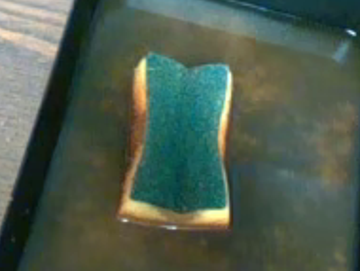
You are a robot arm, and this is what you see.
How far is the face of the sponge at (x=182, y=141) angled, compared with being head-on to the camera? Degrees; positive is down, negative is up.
-28
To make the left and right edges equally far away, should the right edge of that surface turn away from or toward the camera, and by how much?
turn it 7 deg toward the camera
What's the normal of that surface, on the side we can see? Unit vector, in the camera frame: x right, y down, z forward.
x=0.10, y=-0.47, z=-0.88
